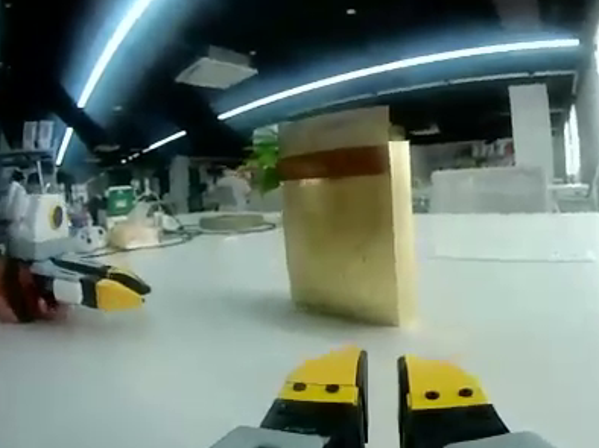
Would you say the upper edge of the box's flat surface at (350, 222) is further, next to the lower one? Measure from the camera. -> nope
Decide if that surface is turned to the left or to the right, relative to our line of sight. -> left
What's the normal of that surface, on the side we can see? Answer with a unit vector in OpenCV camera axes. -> x=-0.64, y=0.22, z=-0.74
